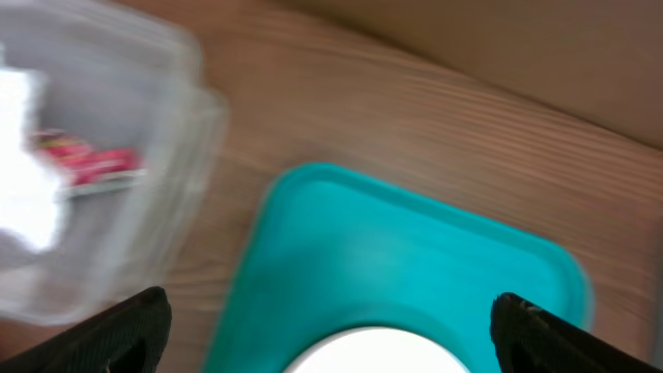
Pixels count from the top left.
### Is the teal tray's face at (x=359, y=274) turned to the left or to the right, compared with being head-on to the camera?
Right

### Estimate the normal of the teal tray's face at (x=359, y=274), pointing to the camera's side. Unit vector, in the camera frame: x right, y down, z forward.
[0.11, -0.15, -0.98]

